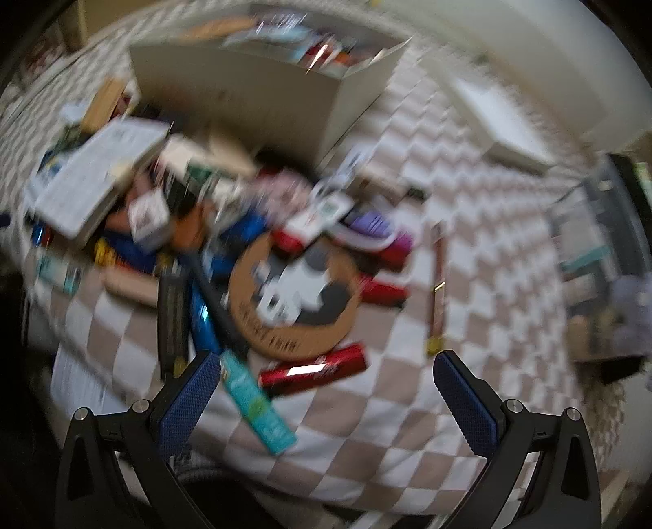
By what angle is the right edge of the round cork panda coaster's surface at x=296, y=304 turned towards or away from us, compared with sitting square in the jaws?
Away by 15 deg
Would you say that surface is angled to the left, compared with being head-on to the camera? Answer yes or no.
No
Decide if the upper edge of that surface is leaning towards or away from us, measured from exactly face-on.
Away
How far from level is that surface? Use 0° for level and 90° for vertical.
3 deg
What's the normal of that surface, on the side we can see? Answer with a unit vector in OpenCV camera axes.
(0.26, -0.34, -0.90)
